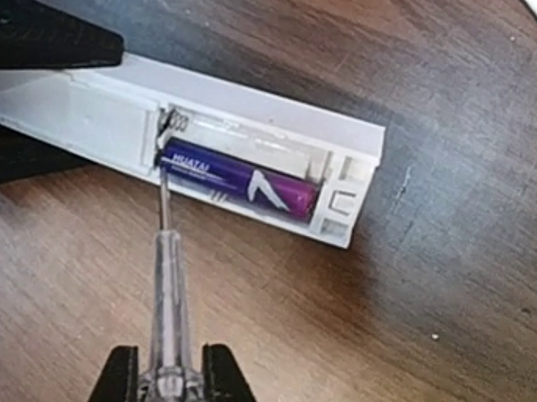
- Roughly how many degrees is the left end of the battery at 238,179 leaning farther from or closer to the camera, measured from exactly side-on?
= farther by 9 degrees
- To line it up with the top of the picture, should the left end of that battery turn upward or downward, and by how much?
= turn it down by 19 degrees
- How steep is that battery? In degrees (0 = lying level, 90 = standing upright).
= 4 degrees
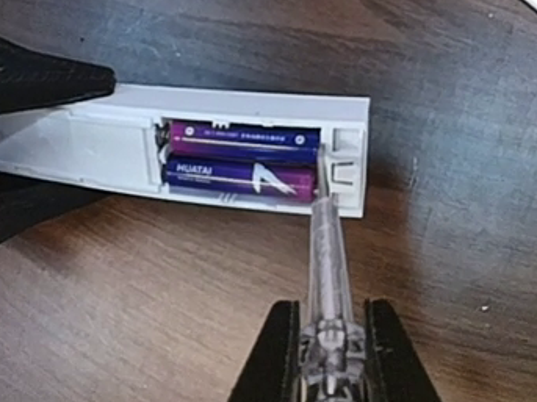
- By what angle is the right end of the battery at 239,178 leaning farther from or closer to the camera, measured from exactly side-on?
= closer by 13 degrees
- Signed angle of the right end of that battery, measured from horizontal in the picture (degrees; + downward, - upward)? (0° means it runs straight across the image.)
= 7
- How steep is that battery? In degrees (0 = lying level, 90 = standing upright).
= 6 degrees
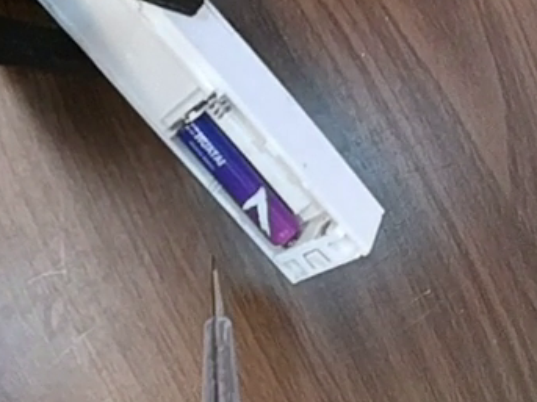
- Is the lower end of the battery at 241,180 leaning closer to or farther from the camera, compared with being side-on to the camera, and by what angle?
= farther by 10 degrees
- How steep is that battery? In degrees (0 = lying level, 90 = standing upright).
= 6 degrees
